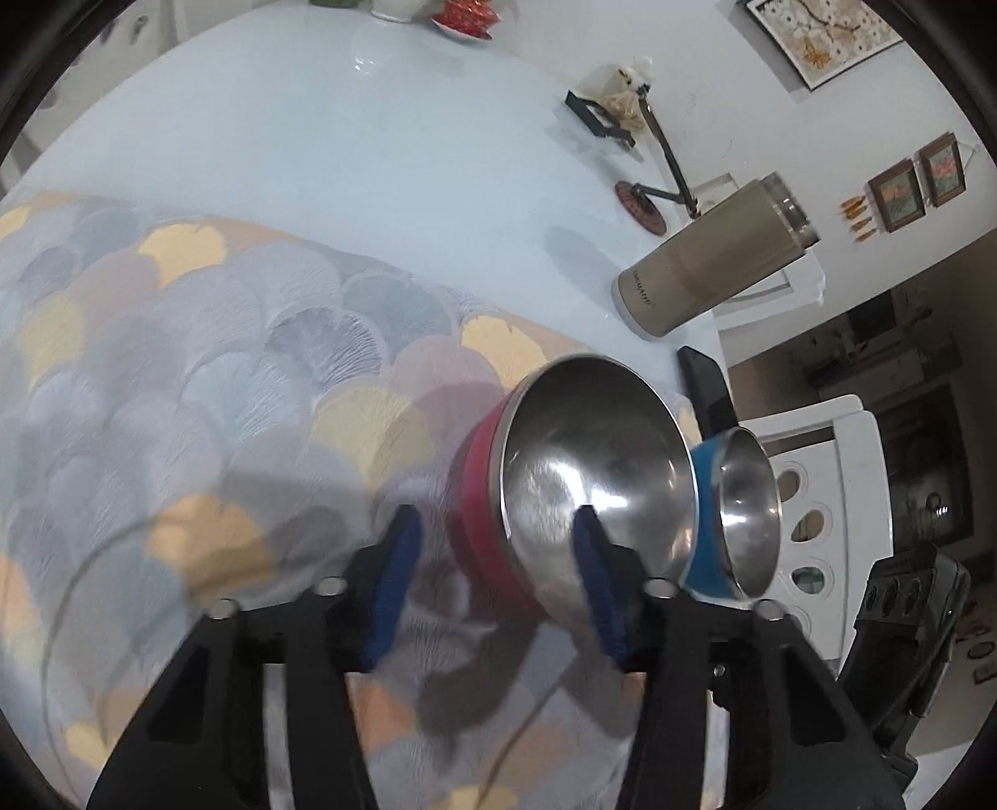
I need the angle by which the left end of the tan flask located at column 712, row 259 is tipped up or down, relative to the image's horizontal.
Down by 34°.
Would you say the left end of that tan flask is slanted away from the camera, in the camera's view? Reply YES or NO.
YES
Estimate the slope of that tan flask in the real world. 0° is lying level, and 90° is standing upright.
88°.
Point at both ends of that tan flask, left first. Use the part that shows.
column 623, row 319 and column 799, row 202
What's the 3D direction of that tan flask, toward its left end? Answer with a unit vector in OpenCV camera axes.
(-0.50, 0.34, 0.80)
